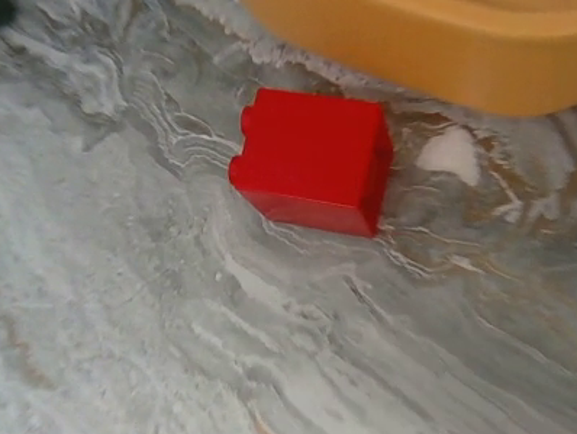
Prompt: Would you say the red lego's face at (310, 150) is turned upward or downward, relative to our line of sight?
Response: up

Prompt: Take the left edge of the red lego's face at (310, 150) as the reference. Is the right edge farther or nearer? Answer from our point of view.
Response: nearer

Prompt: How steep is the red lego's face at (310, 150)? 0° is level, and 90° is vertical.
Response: 1°

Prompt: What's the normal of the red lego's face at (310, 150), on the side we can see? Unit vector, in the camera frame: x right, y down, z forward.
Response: [-0.30, -0.29, -0.91]

